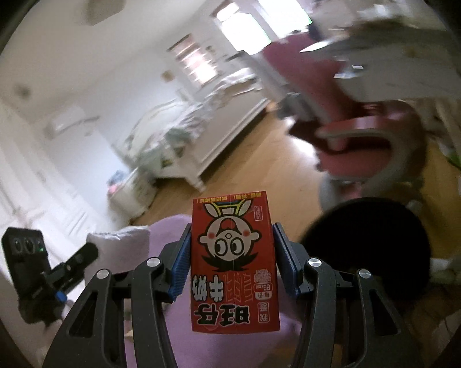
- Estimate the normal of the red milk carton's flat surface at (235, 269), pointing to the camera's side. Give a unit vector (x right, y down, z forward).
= [-0.17, -0.51, -0.84]
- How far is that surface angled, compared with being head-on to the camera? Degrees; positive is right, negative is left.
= -8
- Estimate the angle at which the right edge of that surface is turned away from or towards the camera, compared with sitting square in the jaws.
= Towards the camera by 10°.
